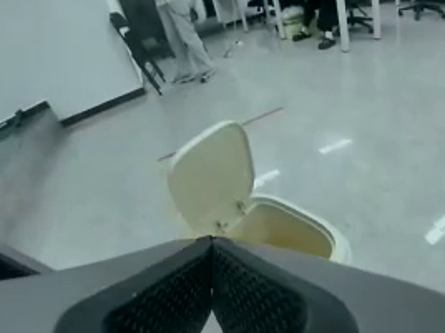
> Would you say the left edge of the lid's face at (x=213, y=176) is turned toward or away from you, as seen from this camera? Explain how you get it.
Normal (right, down, forward): (0.63, 0.43, -0.65)
Result: Toward
